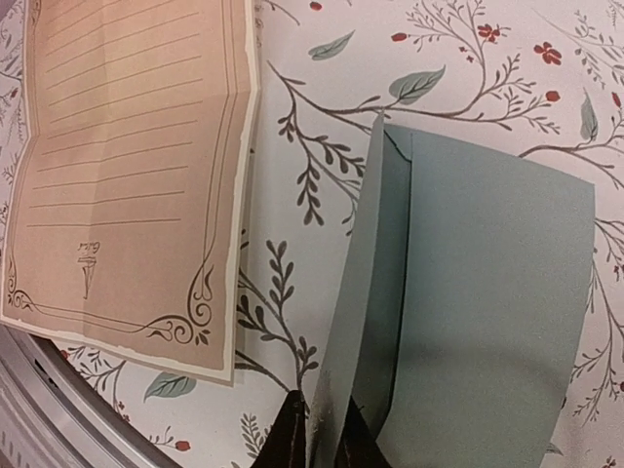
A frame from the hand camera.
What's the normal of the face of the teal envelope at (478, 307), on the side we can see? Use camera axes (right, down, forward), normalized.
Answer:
[-0.11, -0.16, -0.98]
